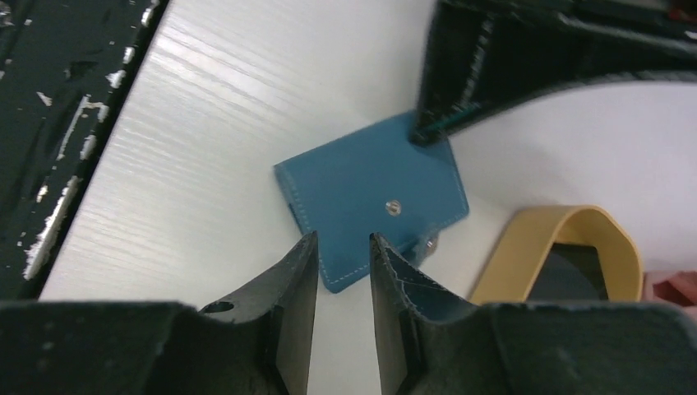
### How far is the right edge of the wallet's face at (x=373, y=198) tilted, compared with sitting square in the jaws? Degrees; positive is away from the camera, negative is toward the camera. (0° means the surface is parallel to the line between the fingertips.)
21

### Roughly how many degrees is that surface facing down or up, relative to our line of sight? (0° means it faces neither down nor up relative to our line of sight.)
2° up

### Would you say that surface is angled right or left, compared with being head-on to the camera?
Right

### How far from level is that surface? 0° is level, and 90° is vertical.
4°

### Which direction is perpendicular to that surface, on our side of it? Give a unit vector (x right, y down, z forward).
[0.36, -0.04, -0.93]

